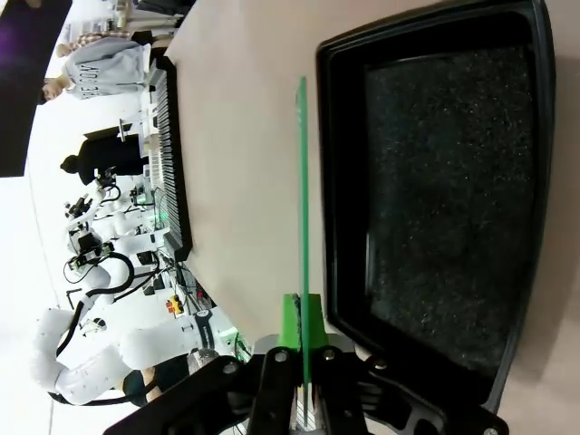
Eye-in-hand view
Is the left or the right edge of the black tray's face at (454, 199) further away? Left.
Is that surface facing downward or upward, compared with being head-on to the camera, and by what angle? Down by 7°.
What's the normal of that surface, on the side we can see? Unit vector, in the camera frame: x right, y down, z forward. (-0.88, 0.15, -0.46)
